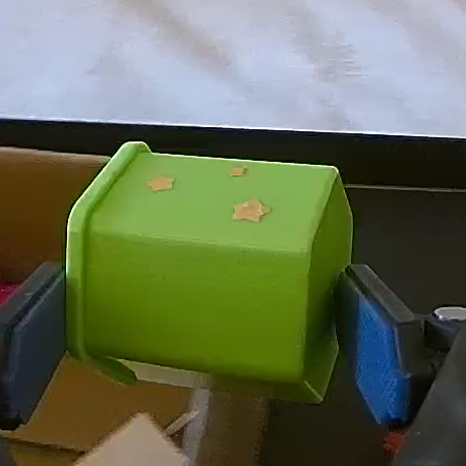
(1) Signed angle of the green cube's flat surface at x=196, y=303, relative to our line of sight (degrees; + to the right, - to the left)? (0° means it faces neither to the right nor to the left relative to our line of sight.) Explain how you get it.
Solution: Normal (right, down, forward): [-0.20, 0.25, -0.95]
Result: -15
